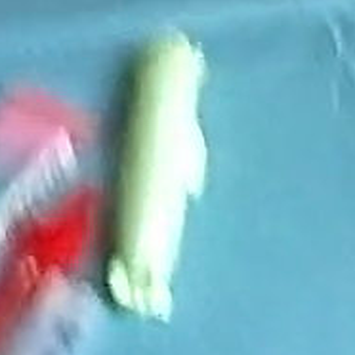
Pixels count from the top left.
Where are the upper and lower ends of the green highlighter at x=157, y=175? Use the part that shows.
x=173, y=34 and x=139, y=316
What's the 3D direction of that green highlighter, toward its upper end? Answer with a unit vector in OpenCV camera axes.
(0.09, -0.82, 0.56)
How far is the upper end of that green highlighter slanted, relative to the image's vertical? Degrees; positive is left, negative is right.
-7
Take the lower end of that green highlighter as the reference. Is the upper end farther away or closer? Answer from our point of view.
Farther away.
